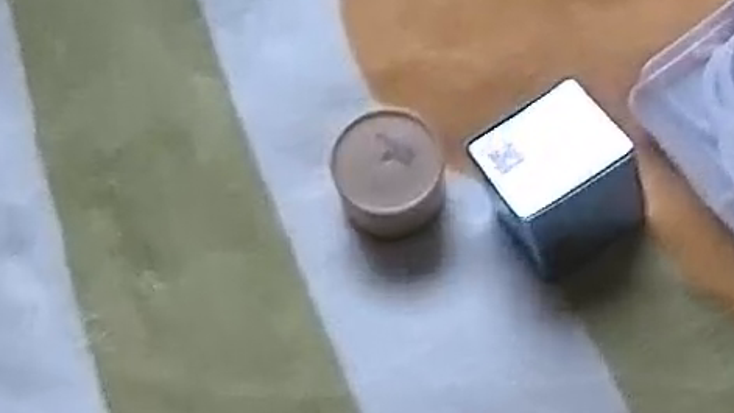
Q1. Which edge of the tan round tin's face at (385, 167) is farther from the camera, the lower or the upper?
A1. upper

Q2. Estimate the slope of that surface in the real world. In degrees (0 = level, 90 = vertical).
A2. 4°

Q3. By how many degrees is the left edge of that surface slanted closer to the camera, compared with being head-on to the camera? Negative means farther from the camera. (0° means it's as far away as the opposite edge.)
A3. -8

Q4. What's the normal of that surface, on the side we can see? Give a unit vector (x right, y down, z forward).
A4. (-0.15, -0.38, -0.92)

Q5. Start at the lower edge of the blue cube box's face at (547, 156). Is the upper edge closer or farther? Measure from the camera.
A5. farther

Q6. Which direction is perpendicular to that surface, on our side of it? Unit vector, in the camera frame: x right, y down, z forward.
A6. (-0.33, -0.50, -0.80)

